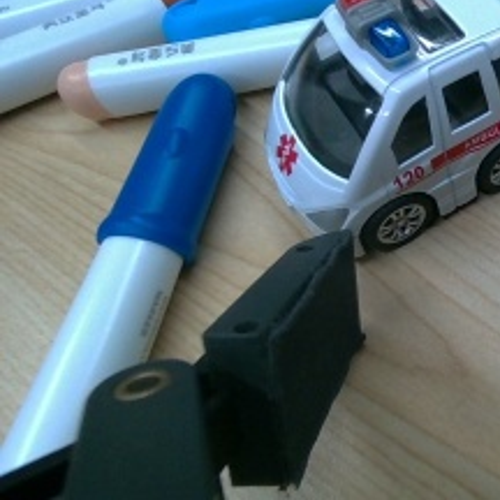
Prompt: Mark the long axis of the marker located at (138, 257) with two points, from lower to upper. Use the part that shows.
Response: (33, 475) and (221, 80)

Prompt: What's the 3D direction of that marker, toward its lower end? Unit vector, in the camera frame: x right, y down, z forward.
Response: [-0.27, 0.88, -0.39]

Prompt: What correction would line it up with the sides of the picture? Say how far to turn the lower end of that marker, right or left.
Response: Turn it right by 25 degrees

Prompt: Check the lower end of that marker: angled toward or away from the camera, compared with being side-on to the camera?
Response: Toward

